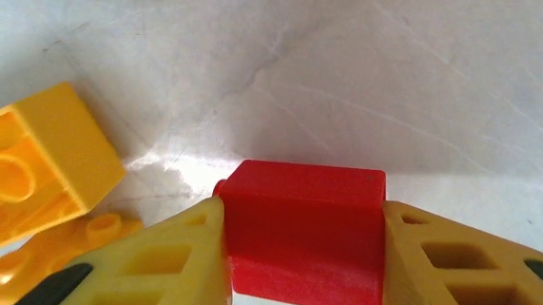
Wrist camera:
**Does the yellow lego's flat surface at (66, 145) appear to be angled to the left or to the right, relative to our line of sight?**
Right

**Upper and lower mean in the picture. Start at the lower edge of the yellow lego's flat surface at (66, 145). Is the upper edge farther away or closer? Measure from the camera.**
Farther away

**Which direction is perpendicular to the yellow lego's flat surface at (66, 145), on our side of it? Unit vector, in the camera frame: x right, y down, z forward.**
[0.88, -0.34, -0.33]

